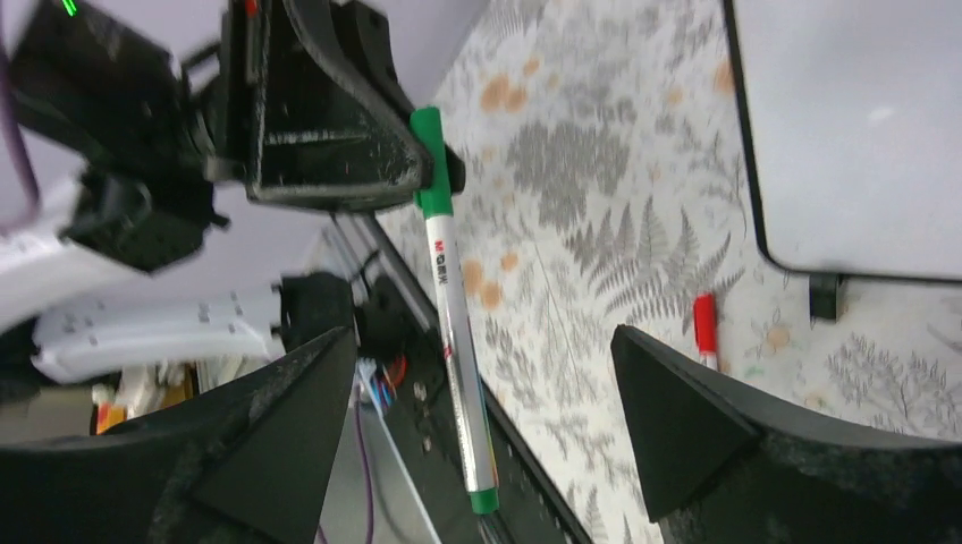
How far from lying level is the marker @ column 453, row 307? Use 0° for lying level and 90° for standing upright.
10 degrees.

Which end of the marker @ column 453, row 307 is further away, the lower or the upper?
Upper.

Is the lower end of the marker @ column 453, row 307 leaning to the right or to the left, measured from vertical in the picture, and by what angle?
8 degrees right.

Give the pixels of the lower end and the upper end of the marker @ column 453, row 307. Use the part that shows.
column 483, row 514 and column 425, row 107

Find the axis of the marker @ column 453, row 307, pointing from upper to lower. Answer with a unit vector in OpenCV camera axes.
x=0.15, y=0.96, z=-0.24

